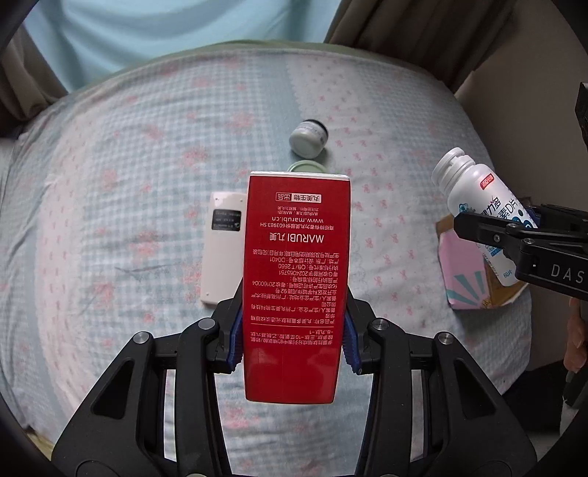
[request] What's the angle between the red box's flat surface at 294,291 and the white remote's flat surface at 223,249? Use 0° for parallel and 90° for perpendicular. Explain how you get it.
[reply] Normal (right, down, forward): (0.03, -0.03, -1.00)
Other normal: (0.16, -0.24, -0.96)
Result: 15°
